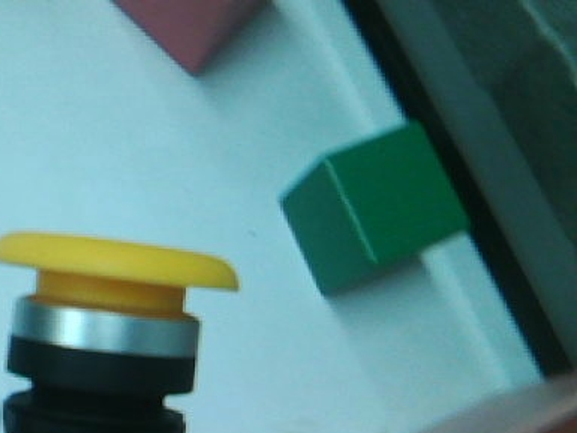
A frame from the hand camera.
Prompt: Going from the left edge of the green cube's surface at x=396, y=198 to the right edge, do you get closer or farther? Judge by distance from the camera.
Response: Farther

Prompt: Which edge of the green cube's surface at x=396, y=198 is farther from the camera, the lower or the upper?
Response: The upper edge

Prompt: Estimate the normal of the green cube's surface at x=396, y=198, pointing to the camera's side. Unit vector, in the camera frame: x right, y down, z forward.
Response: [0.34, -0.30, -0.89]

